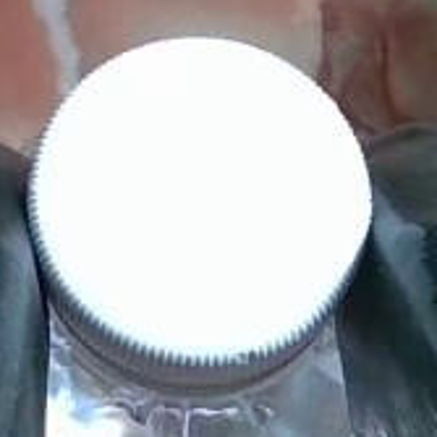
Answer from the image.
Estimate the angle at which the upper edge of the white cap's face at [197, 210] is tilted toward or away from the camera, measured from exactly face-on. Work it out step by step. Normal (right, down, forward): x=0.08, y=-0.41, z=-0.91
Result: Away by 25 degrees
